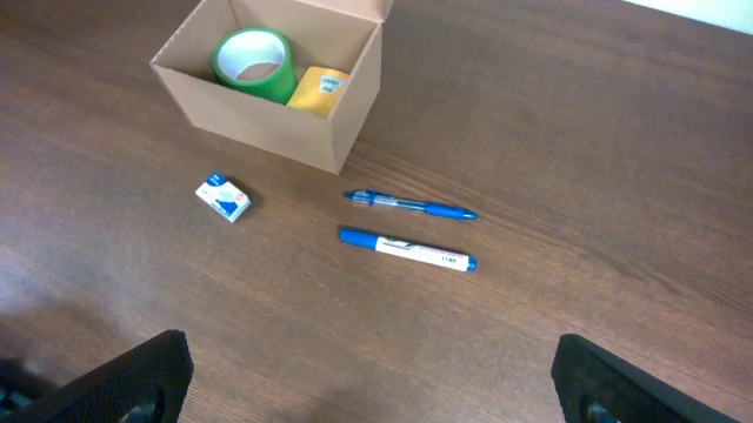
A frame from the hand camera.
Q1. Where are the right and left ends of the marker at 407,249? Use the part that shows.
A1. 476,266 and 340,233

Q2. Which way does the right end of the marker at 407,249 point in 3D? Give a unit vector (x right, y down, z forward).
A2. [0.97, 0.23, -0.08]

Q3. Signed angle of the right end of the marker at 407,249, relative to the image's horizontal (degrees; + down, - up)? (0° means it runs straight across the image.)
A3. 13

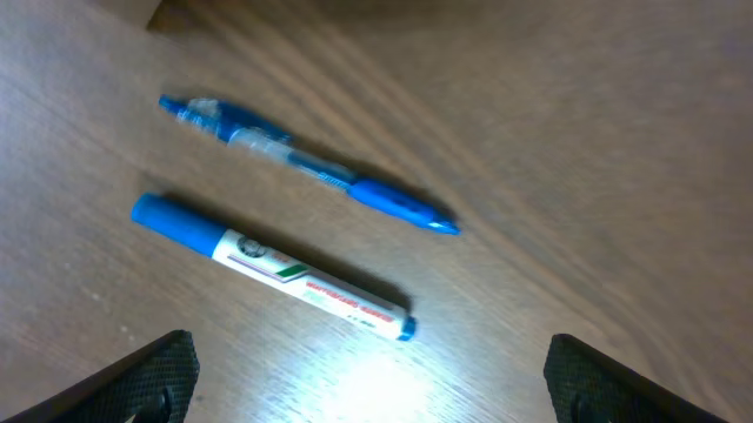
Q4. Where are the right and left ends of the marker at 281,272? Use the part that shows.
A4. 414,332 and 135,204

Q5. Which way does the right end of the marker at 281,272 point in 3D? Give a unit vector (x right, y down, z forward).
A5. [0.88, 0.44, 0.15]

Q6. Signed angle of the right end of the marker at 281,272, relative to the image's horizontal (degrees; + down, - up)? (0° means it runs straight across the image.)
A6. 25

